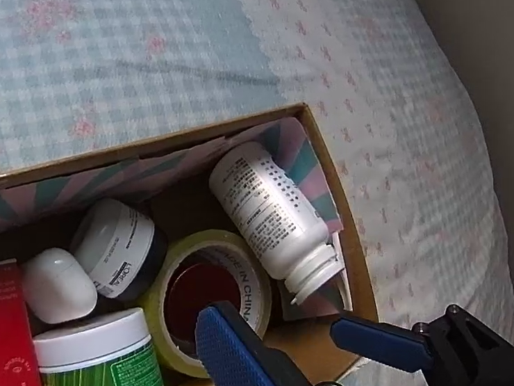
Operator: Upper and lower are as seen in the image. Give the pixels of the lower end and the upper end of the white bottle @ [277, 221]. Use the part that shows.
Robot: [325, 289] and [224, 155]
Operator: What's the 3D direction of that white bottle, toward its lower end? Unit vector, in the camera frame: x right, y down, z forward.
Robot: [0.63, 0.75, -0.20]
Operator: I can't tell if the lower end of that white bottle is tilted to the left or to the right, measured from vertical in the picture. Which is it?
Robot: To the right.
